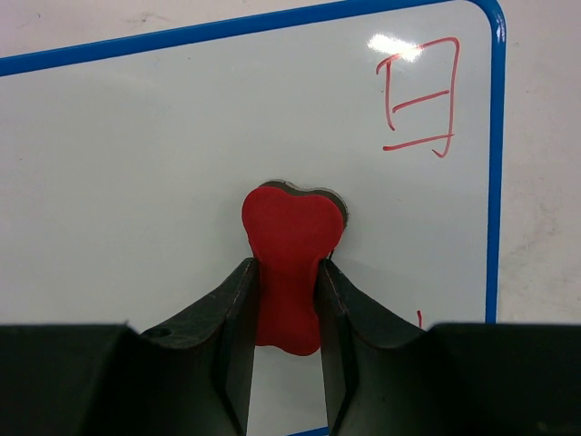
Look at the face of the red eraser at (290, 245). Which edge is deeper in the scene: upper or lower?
lower

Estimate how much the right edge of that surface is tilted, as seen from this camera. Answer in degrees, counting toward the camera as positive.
8

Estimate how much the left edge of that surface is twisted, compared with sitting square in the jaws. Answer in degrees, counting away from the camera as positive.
8

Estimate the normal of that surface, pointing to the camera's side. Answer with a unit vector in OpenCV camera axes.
x=-0.13, y=0.20, z=-0.97

